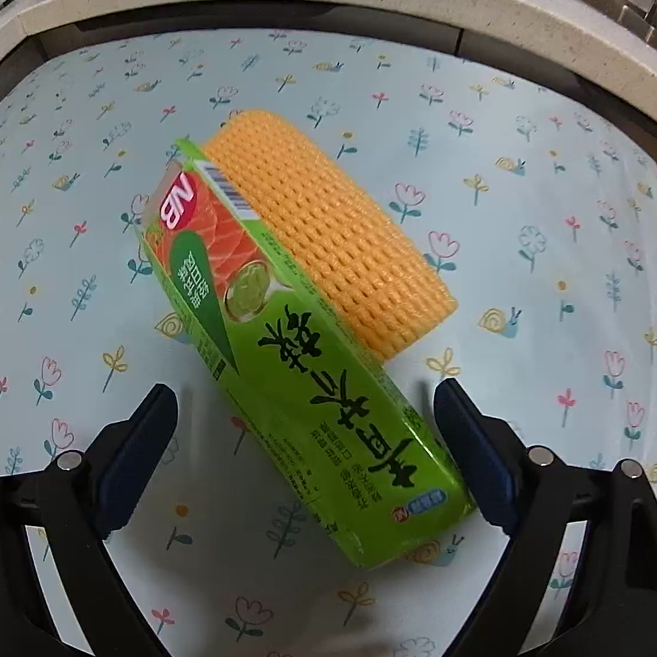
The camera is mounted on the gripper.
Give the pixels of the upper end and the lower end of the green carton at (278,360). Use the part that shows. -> (152,157) and (420,551)
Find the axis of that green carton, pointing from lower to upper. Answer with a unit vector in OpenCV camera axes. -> [-0.58, -0.79, 0.19]
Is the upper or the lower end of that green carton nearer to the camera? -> Lower
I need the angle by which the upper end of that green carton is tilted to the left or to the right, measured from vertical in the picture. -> 34 degrees left
